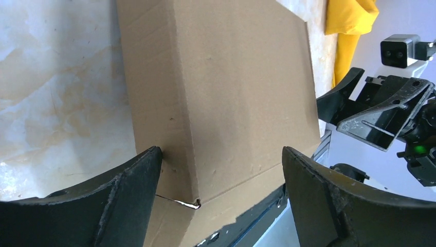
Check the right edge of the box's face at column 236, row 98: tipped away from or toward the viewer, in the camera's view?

Away.

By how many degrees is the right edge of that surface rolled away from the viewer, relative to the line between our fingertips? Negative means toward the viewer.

49

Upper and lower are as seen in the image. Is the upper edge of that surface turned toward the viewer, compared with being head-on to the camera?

No.

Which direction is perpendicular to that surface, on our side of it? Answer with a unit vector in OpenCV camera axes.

(0.74, -0.08, -0.66)

